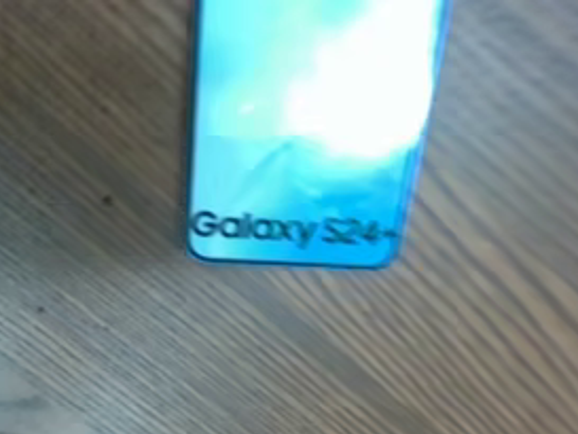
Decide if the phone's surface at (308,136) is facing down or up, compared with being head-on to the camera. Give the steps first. Normal (right, down, forward): [0.12, 0.26, -0.96]
Result: Down.
